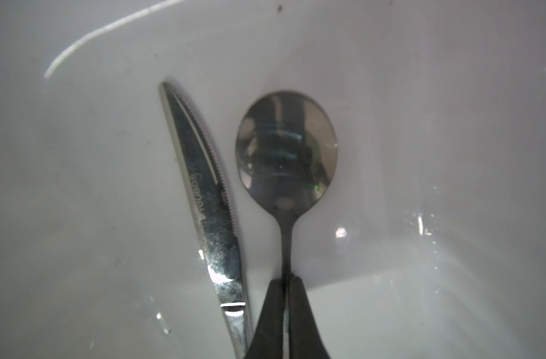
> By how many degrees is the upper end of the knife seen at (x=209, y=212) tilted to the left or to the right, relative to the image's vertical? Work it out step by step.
Ends: upper (x=175, y=80); lower (x=247, y=354)
Result: 15° left
